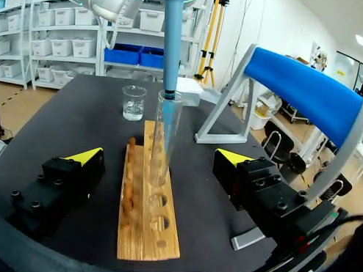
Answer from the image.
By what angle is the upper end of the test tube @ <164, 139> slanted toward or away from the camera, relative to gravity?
0°
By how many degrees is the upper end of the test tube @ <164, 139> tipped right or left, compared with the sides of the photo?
11° right
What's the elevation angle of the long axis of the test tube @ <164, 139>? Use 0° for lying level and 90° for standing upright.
88°
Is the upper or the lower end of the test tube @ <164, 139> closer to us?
Upper
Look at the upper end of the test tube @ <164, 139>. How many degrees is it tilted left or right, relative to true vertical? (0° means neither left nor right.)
2° left
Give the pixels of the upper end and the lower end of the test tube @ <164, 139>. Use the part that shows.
<173, 91> and <155, 186>
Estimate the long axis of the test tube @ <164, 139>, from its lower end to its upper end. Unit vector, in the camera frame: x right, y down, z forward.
(0.20, -0.77, -0.61)
